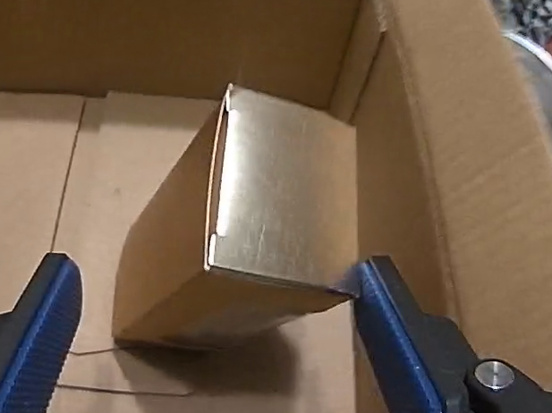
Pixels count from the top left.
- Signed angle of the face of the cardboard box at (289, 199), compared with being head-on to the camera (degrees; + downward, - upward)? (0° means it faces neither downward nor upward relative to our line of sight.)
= -22
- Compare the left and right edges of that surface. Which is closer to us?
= Left
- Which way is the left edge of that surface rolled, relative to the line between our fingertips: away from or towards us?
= Towards
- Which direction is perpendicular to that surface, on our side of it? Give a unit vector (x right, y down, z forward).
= x=0.46, y=-0.31, z=-0.83
